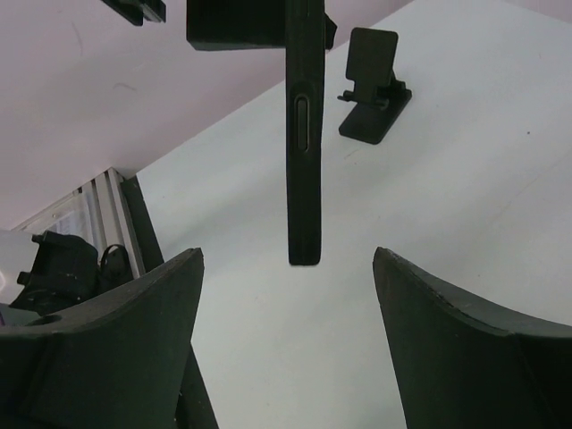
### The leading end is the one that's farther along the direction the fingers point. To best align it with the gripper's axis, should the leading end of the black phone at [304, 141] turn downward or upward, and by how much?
turn it 48° down

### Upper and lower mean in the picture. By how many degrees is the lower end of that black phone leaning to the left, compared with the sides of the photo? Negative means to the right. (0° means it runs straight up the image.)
1

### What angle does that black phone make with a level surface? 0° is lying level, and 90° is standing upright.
40°

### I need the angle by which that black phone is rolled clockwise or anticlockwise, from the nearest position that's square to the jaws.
1° clockwise

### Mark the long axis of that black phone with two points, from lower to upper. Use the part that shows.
[302, 265] and [305, 0]

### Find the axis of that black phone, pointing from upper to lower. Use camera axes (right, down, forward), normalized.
[0.00, 0.99, 0.14]

